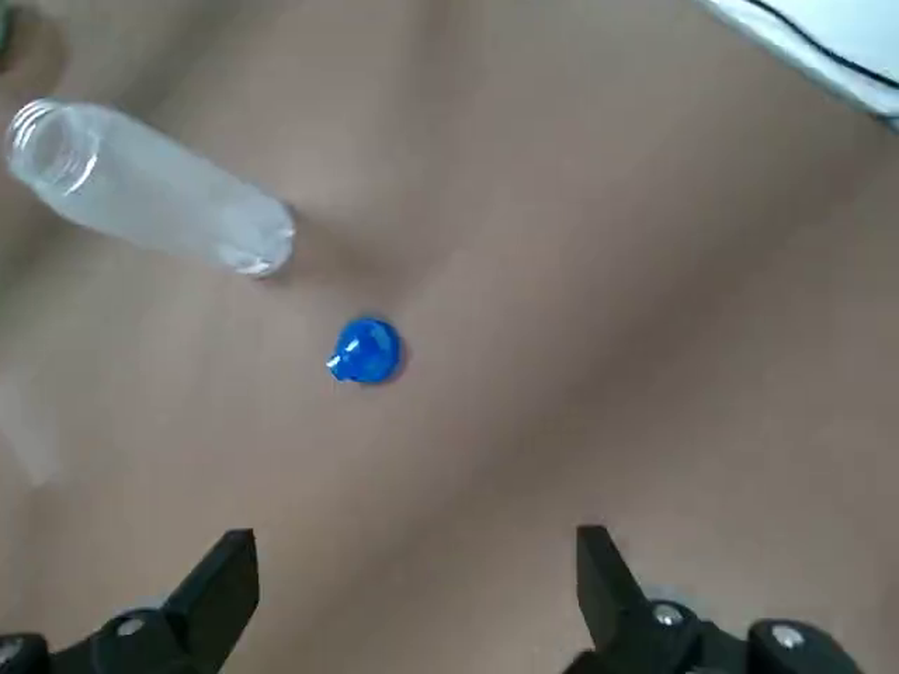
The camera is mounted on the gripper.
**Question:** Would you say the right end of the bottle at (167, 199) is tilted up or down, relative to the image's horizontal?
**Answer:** down

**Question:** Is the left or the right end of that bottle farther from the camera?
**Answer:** right

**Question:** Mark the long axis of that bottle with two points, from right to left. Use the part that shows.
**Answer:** (292, 251) and (6, 132)

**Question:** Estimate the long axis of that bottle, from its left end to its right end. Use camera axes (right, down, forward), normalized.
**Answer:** (0.32, 0.10, 0.94)

